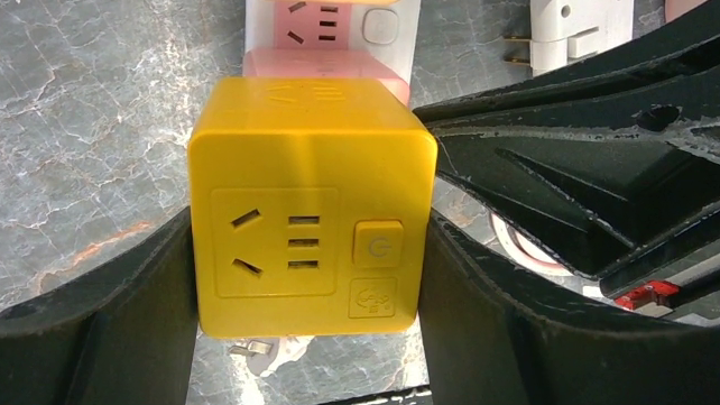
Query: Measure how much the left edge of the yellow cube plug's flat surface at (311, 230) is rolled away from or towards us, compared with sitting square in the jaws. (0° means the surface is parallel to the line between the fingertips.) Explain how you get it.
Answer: Normal (right, down, forward): (0.16, 0.43, -0.89)
Line between the fingertips: (1.00, -0.01, 0.09)
Result: 4 deg towards us
